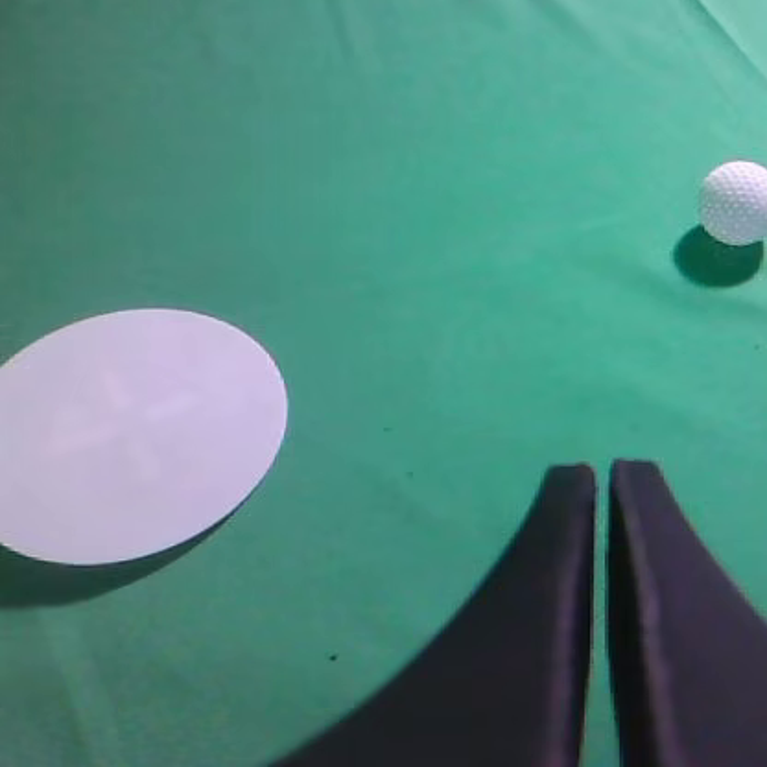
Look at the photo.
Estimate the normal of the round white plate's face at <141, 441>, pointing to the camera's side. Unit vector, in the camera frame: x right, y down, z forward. x=-0.07, y=-0.59, z=-0.81
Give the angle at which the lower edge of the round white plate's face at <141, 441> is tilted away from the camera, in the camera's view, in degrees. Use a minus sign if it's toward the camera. -34
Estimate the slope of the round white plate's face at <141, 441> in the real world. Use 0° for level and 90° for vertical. 6°
